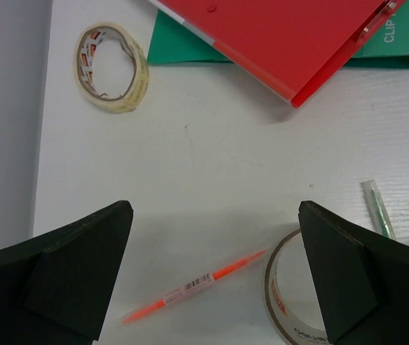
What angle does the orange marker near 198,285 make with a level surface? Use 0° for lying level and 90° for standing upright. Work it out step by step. Ends: right 265,251; left 123,322
Axis, left to right (right, down, forward): [0.84, -0.49, -0.22]
Up: [-0.35, -0.18, -0.92]
Result: 0 degrees
